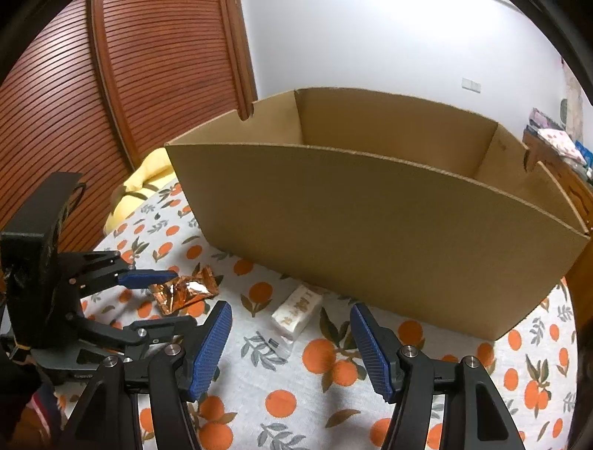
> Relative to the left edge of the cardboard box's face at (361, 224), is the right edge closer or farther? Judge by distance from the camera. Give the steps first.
Normal (right, down, forward): [-0.46, 0.64, -0.61]
Result: Closer
